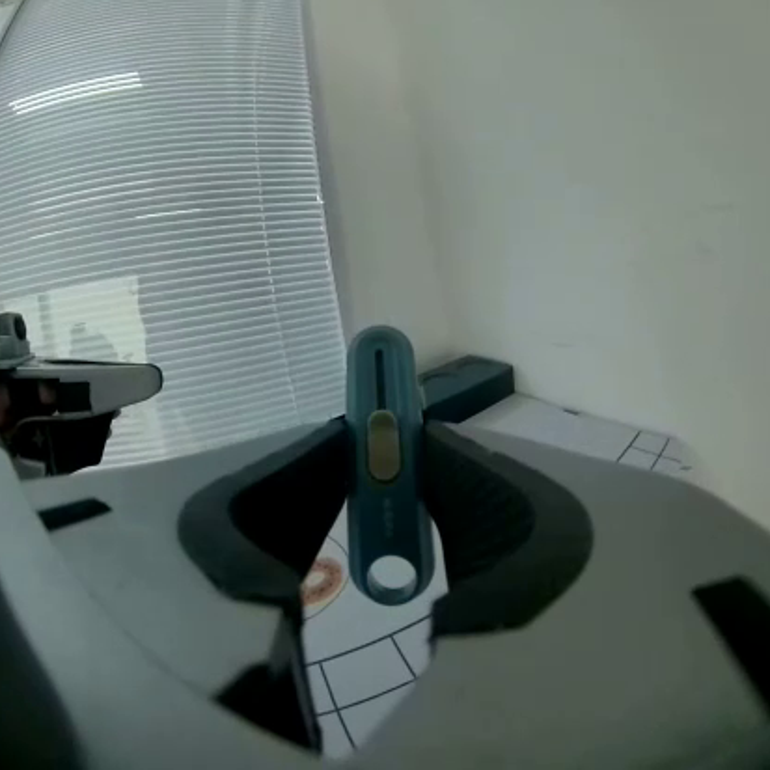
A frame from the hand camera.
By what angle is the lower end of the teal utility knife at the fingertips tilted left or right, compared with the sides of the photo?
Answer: Right by 5°
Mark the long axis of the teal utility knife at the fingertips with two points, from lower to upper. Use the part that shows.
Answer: column 400, row 604 and column 376, row 327
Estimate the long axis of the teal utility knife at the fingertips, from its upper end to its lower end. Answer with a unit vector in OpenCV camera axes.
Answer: (0.08, 0.97, -0.21)
